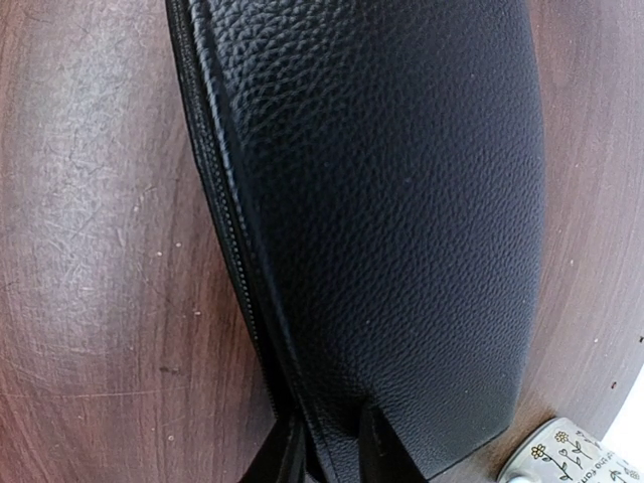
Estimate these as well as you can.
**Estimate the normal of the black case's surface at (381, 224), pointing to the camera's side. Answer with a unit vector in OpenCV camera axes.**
(0.39, 0.24, -0.89)

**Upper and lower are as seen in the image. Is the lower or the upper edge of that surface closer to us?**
Upper.

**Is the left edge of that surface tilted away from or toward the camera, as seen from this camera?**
Toward.

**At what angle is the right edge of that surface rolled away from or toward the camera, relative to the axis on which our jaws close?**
24 degrees away.

